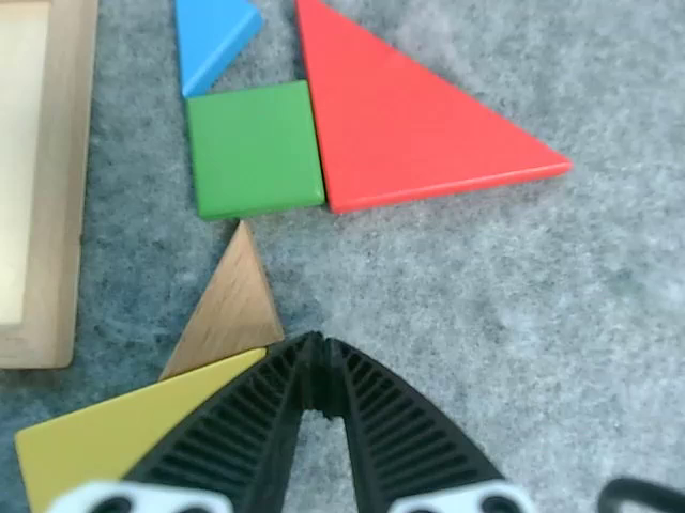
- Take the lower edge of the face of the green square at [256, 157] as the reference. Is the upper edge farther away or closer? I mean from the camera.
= farther away
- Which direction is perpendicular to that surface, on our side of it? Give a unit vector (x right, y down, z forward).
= [-0.01, -0.15, -0.99]
